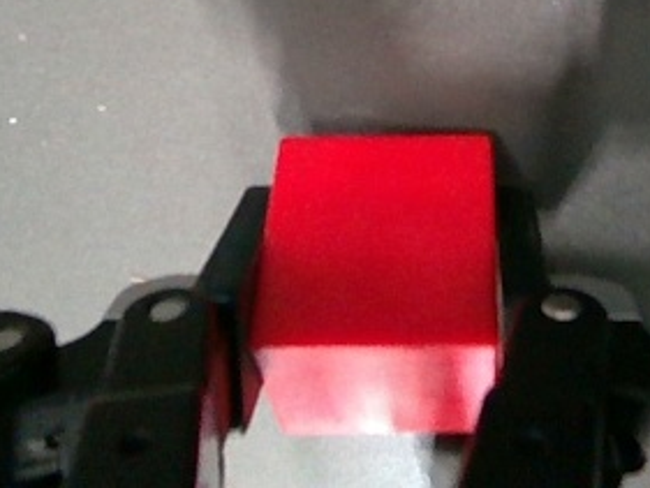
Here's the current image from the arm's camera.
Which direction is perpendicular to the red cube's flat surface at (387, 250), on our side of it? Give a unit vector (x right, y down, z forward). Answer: [-0.08, -0.46, -0.88]
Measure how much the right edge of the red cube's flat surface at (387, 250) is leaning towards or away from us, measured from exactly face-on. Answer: Towards us by 2°.
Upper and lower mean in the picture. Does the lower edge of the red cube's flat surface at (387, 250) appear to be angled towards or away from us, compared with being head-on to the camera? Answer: Towards us.
